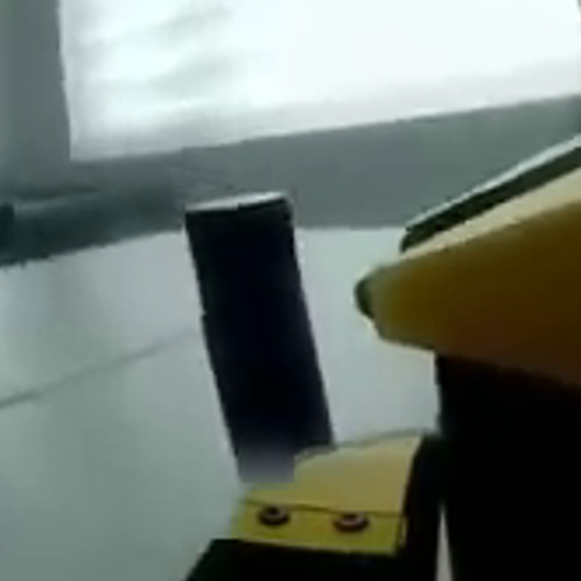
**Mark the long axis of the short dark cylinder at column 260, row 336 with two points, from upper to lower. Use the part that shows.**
column 242, row 197 and column 285, row 473

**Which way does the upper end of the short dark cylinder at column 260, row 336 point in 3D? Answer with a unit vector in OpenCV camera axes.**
x=-0.12, y=-0.97, z=-0.19

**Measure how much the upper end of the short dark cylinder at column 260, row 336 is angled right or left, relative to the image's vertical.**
9° left

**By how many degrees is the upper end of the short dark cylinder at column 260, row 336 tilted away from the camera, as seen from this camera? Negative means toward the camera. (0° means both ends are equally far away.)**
-14

